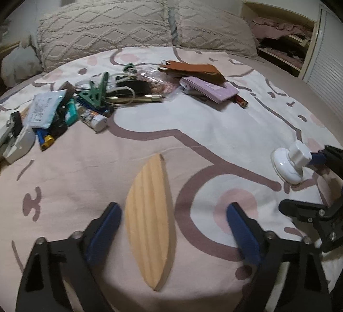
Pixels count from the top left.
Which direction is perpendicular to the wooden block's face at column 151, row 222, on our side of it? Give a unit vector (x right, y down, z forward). (-0.03, -0.65, -0.76)
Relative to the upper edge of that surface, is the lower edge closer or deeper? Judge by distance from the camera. Closer
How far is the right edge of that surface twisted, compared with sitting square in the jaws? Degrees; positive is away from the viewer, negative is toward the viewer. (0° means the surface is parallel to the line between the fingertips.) -2
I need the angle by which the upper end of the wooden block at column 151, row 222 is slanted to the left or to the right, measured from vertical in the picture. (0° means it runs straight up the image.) 3° left
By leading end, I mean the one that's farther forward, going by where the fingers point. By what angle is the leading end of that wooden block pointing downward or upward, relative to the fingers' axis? 38° up
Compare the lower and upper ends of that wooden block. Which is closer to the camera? Lower
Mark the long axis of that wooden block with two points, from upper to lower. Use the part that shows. column 150, row 153 and column 156, row 290
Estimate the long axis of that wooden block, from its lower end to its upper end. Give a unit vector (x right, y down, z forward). (-0.09, -0.76, 0.64)
